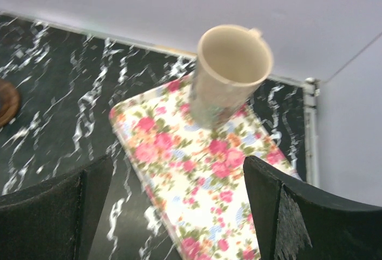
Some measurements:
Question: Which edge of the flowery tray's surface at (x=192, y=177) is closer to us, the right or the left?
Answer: the left edge

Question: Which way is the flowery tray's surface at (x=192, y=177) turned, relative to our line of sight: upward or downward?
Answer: upward

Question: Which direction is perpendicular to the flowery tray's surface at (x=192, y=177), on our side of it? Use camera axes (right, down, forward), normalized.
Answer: x=0.16, y=-0.40, z=-0.90

